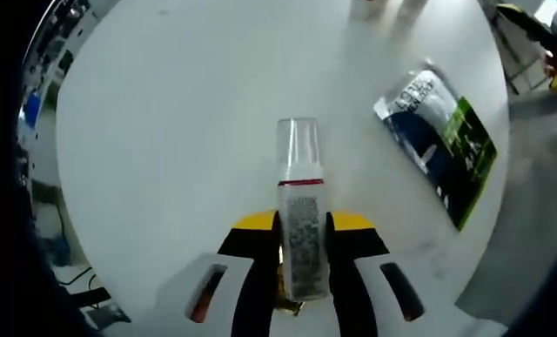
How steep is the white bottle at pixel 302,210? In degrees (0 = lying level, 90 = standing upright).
6 deg.
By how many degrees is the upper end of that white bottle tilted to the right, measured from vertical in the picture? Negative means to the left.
-3
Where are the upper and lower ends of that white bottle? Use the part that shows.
298,118 and 306,300
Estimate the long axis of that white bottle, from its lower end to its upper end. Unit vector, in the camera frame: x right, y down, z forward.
[-0.01, -0.98, 0.21]
